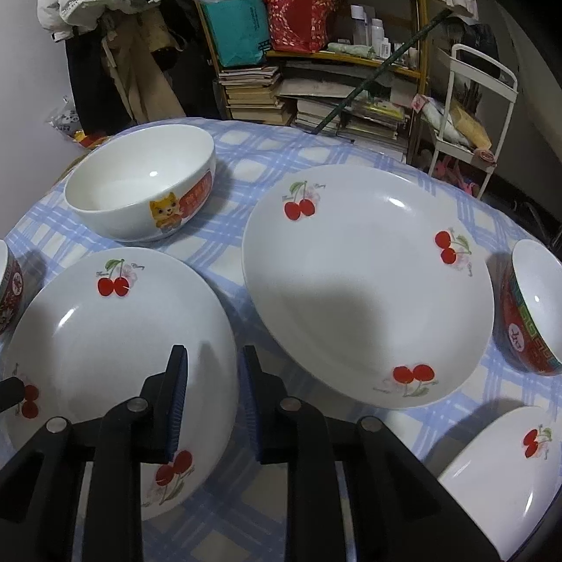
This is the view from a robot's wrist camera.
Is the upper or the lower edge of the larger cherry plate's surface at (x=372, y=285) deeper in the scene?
The upper edge
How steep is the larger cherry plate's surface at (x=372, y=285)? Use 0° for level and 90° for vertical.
1°
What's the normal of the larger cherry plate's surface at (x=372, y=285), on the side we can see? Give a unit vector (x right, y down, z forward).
x=0.01, y=-0.51, z=-0.86
